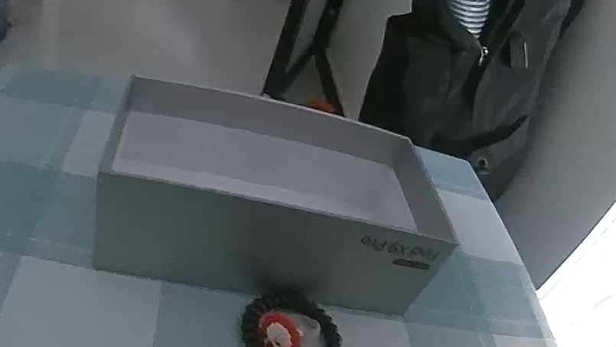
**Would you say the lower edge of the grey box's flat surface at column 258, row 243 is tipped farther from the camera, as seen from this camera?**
Yep

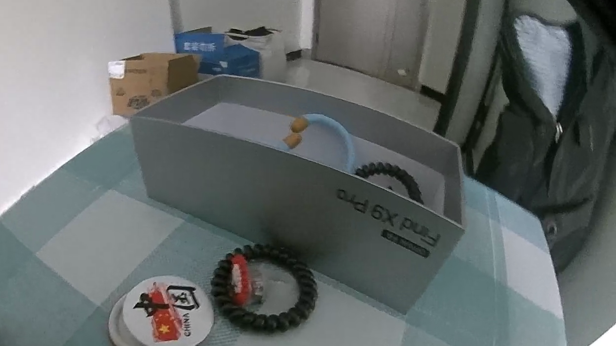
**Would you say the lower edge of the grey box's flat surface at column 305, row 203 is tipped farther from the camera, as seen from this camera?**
Yep

